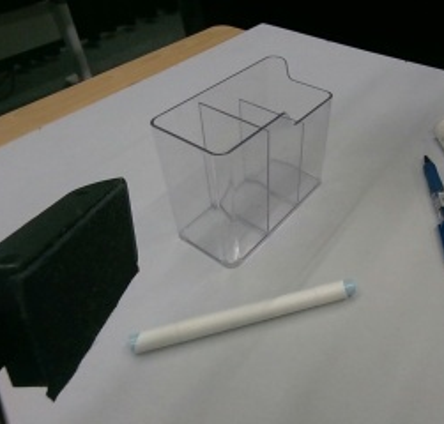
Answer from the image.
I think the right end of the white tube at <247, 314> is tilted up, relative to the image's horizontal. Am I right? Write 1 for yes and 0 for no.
1
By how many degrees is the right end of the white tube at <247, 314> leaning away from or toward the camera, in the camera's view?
5 deg away from the camera
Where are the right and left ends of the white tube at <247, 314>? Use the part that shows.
<356, 286> and <130, 345>
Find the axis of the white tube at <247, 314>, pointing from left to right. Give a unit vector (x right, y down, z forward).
[0.98, -0.20, 0.07]
